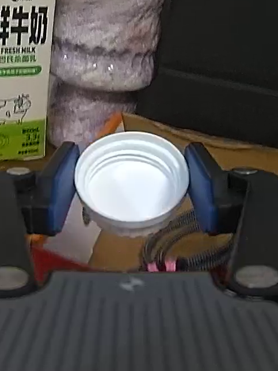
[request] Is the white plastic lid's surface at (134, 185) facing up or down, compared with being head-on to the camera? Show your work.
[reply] Normal (right, down, forward): (0.01, -0.40, -0.92)
Result: Up
